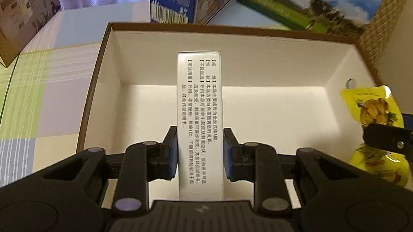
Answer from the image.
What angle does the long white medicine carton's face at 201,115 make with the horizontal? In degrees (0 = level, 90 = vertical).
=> 30°
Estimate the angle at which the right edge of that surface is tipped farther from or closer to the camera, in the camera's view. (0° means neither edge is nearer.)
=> 2° farther
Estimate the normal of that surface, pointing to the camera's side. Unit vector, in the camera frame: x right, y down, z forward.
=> [0.04, -0.02, -1.00]
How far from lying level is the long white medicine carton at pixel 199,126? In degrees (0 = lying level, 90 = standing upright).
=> 29°
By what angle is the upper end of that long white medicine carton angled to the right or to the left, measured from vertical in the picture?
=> 1° left
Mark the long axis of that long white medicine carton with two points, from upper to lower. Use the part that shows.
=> 198,51 and 200,200
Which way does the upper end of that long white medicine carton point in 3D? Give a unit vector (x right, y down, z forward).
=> [-0.01, -1.00, 0.02]
